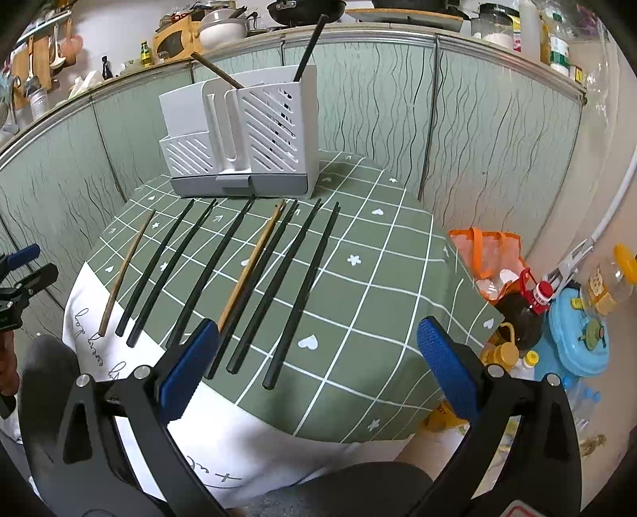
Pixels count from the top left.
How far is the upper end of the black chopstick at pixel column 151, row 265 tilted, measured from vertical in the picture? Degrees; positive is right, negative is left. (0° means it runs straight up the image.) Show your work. Ends: upper column 193, row 199; lower column 118, row 336
Result: 29
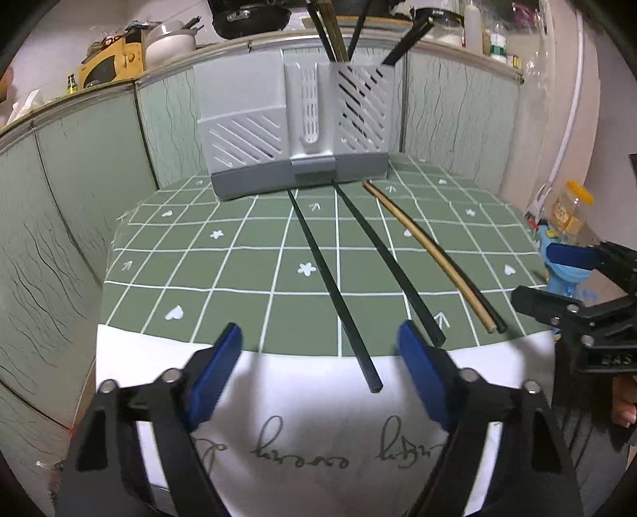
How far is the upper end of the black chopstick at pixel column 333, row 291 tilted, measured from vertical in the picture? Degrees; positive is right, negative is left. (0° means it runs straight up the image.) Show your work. Ends: upper column 288, row 189; lower column 378, row 392
Result: -24
